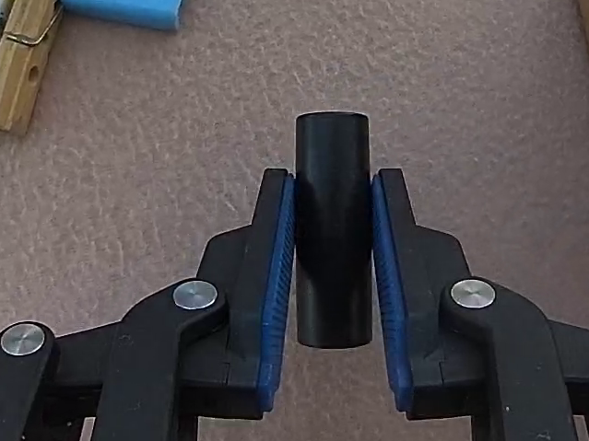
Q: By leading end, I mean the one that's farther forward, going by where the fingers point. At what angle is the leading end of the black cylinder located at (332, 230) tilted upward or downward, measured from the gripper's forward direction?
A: 60 degrees up.
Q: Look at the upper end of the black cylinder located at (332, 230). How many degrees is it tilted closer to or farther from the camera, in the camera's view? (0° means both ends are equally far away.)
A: 4 degrees closer.
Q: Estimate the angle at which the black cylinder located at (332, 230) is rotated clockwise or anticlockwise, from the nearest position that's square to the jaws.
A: 0 degrees.
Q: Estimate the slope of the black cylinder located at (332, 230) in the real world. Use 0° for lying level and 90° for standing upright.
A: 5 degrees.
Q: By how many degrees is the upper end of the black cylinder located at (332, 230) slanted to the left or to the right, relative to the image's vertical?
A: 0 degrees.
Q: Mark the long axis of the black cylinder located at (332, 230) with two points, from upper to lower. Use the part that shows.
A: (332, 112) and (333, 348)
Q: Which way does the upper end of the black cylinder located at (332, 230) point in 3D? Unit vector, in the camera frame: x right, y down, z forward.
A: (0.00, -1.00, -0.05)
